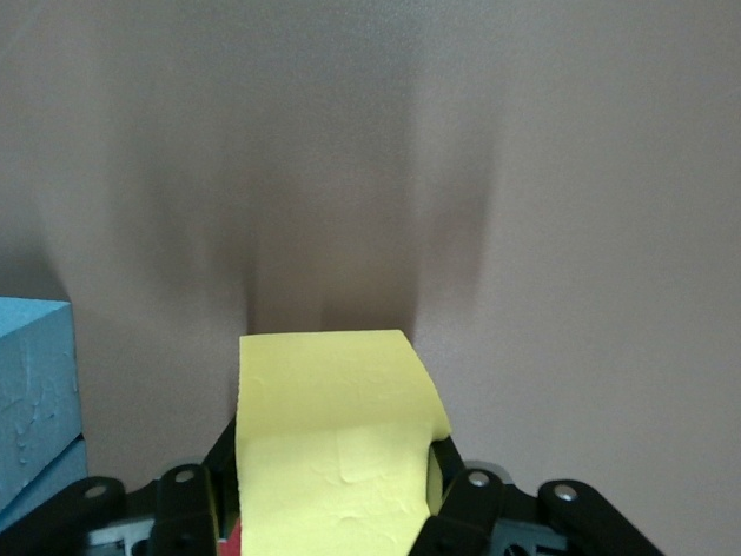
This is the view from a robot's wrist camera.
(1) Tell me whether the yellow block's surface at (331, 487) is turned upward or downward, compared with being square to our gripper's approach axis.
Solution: downward
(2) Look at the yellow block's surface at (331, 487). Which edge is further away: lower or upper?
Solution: the lower edge
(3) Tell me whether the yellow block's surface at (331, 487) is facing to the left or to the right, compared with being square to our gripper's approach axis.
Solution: to the right
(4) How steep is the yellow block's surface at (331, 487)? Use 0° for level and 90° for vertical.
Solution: 9 deg
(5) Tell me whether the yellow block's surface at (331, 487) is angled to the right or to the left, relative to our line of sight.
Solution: to the right
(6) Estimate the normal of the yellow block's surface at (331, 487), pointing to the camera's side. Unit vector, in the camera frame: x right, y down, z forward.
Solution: [0.18, 0.27, -0.95]
